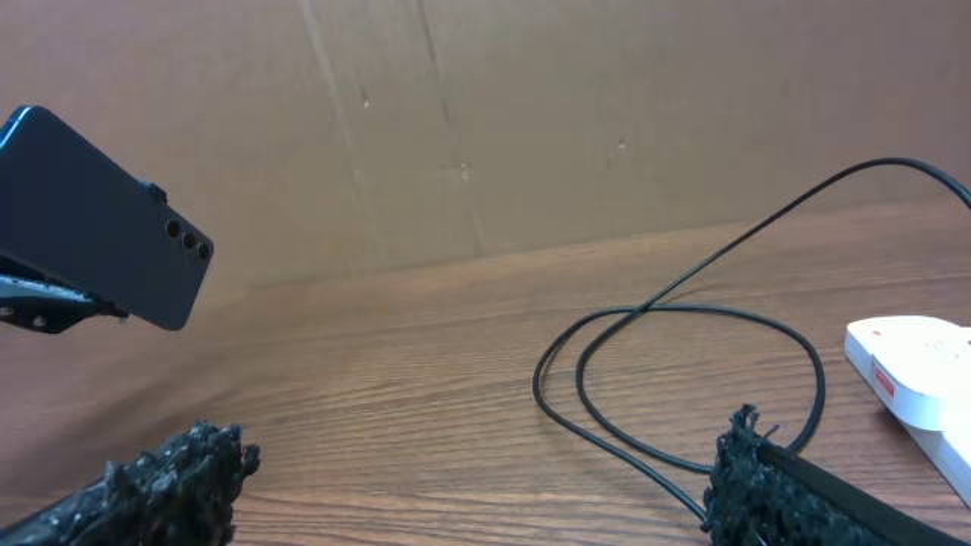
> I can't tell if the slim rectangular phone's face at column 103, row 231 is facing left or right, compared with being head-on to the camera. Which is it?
Right
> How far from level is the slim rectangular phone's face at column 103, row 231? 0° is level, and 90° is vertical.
78 deg
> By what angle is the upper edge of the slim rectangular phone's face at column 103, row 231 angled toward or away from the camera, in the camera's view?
Toward by 2 deg
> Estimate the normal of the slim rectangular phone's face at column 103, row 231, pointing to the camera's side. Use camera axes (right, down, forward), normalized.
x=0.98, y=0.05, z=-0.17
